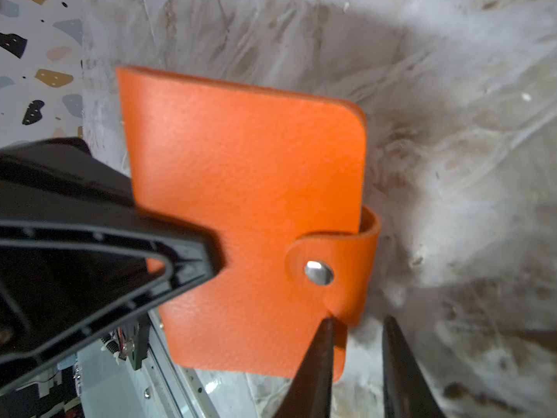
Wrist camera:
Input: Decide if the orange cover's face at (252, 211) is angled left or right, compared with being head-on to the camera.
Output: Left.
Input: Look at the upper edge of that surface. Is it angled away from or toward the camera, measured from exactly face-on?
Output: Toward.
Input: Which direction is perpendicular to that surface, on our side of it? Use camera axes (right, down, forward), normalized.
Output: x=-0.36, y=0.45, z=-0.82
